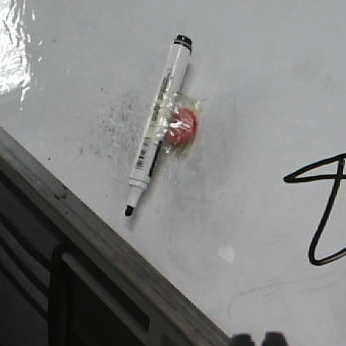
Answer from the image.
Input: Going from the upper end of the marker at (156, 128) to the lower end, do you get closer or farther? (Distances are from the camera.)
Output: Closer
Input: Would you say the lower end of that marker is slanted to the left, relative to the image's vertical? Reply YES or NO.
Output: YES
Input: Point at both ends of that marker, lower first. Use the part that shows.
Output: (127, 216) and (186, 36)
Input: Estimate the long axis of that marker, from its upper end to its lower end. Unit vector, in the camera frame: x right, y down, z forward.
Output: x=-0.30, y=0.92, z=-0.23
